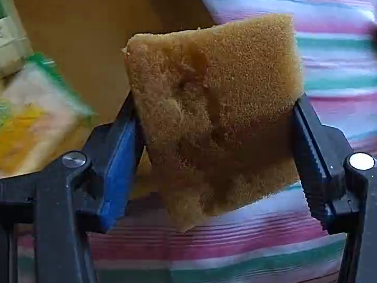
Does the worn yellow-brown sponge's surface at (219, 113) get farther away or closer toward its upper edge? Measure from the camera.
closer
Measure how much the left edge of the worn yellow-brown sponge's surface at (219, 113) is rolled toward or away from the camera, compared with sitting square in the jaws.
toward the camera by 8 degrees
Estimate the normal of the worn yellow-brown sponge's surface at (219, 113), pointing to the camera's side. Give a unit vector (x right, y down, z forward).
x=0.06, y=0.26, z=-0.96
